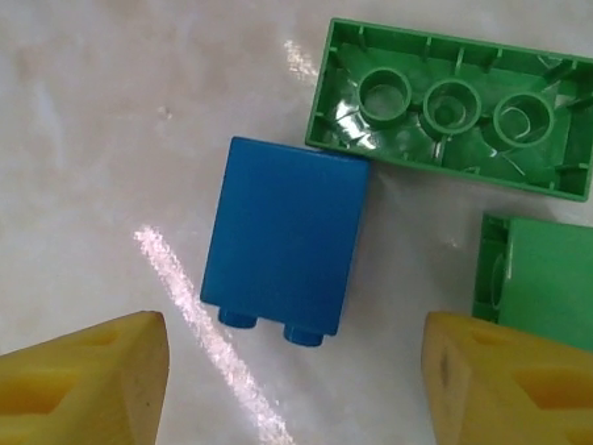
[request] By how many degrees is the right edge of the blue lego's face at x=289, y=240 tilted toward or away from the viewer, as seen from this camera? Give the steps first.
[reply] Normal (right, down, forward): (-0.17, 0.07, -0.98)
Result: 10 degrees toward.
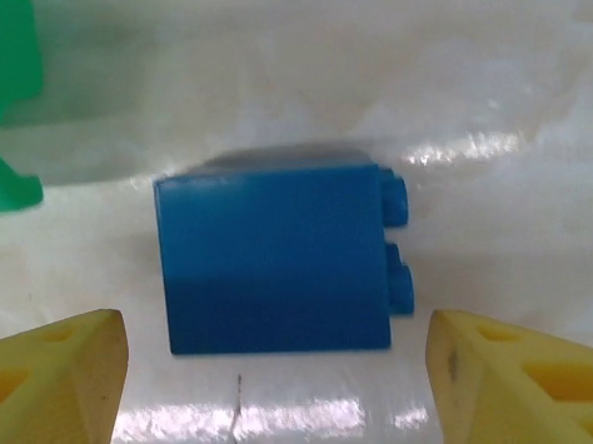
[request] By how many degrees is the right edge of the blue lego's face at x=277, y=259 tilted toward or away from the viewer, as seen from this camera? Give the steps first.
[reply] Normal (right, down, forward): (-0.07, 0.22, -0.97)
Result: 6 degrees toward.
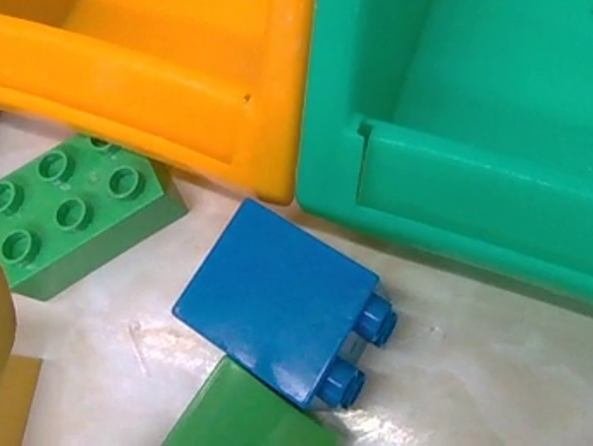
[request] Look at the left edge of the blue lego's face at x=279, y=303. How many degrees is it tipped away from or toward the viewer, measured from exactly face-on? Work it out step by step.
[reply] Normal (right, down, forward): (-0.19, -0.26, -0.95)
Result: 13 degrees away.
